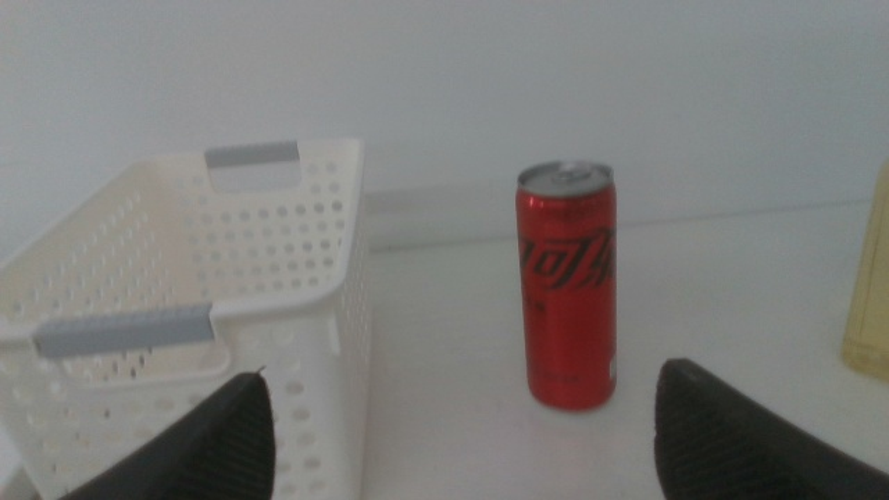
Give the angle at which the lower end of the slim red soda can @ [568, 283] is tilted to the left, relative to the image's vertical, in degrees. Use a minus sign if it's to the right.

-2

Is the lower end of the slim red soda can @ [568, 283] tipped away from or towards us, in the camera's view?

away

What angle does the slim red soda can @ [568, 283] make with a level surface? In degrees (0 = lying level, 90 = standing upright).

84 deg

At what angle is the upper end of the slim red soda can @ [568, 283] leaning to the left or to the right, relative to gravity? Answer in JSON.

{"direction": "none", "degrees": 0}

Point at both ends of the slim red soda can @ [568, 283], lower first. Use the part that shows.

[572, 409] and [564, 161]

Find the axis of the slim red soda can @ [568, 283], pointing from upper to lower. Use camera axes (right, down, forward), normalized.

x=0.13, y=0.85, z=0.51

